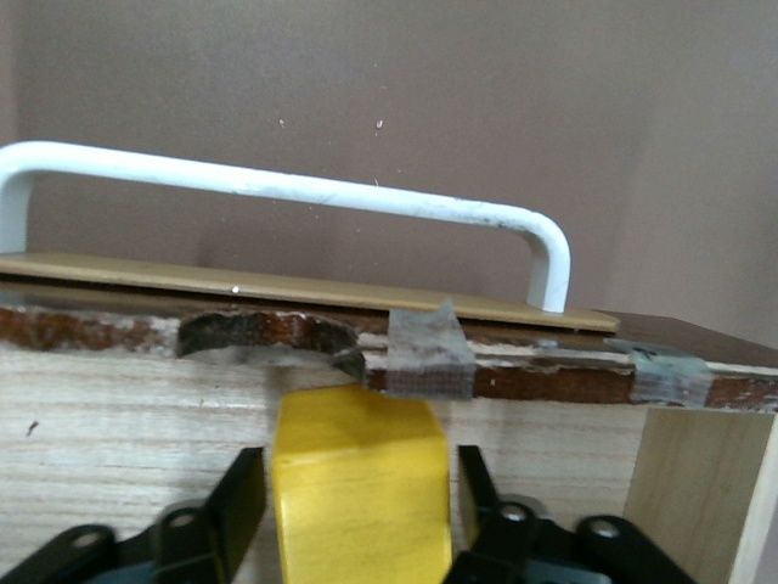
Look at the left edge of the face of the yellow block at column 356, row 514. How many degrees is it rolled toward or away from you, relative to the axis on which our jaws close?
9° toward
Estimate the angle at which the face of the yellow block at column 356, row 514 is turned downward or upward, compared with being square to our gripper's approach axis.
3° down
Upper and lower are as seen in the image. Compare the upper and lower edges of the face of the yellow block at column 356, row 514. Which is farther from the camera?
Lower
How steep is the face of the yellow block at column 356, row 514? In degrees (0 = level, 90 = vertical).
5°
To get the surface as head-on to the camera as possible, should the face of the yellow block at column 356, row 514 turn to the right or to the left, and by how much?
Turn it 7° left
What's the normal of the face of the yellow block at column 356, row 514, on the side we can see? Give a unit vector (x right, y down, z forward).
x=0.16, y=0.16, z=-0.97
